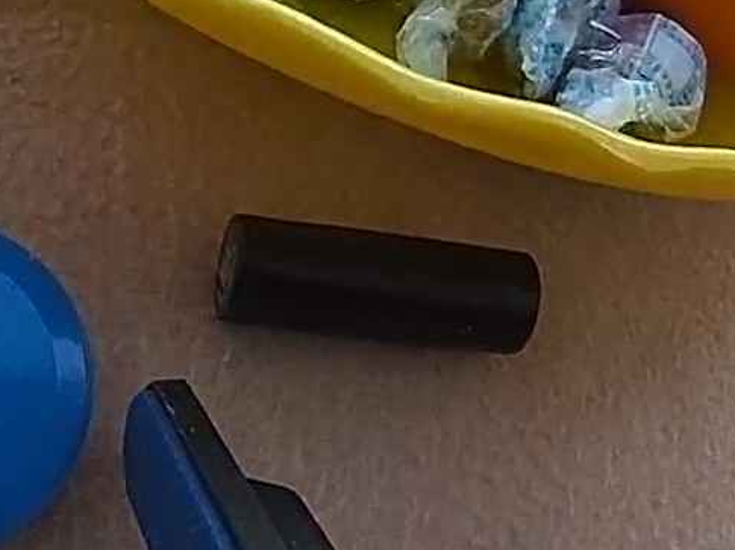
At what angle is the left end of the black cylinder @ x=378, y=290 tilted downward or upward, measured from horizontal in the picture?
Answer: 7° upward
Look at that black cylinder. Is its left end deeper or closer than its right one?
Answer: closer
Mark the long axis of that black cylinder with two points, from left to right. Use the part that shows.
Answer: x=215, y=270 and x=540, y=309
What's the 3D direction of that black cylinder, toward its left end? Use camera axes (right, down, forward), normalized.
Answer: (-0.95, -0.12, -0.30)
